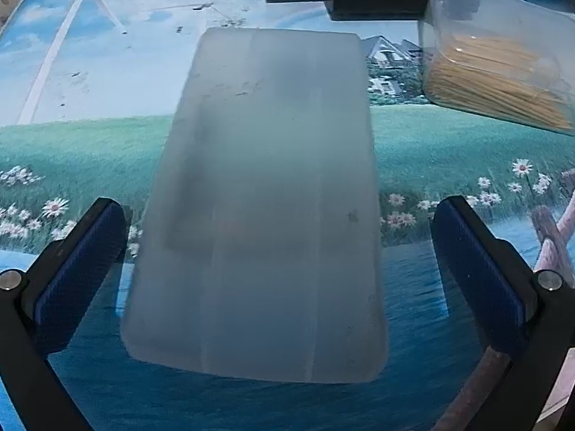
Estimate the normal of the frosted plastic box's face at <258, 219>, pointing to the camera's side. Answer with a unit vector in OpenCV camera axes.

(0.02, -0.40, -0.92)

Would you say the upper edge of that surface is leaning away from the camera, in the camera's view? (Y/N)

Y

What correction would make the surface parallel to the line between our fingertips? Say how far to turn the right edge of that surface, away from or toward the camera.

Turn it 1 degree away from the camera.

